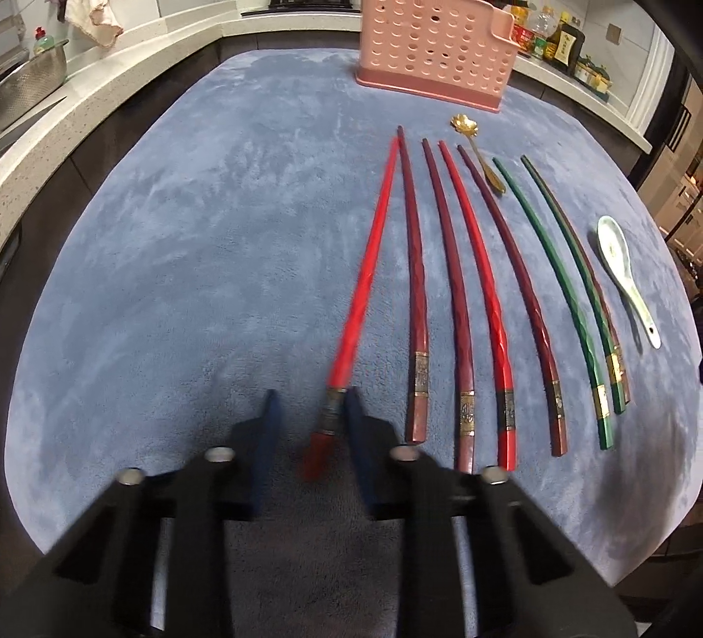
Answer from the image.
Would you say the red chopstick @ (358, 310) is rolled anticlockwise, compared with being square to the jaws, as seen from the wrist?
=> No.
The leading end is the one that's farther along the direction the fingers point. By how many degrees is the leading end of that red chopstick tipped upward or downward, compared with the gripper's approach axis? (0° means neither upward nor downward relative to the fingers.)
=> 50° up.
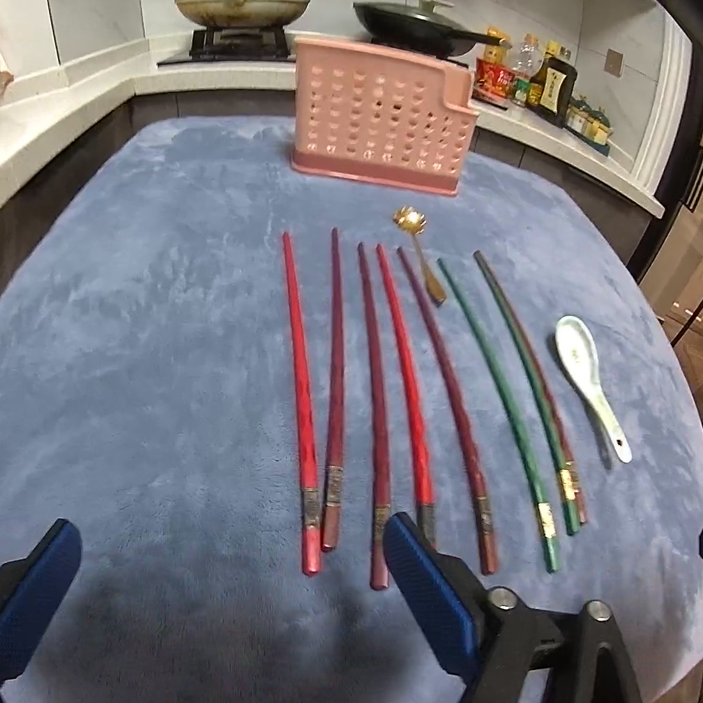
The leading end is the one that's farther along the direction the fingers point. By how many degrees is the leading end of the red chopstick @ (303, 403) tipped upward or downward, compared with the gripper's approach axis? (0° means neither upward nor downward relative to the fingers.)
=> 43° up.
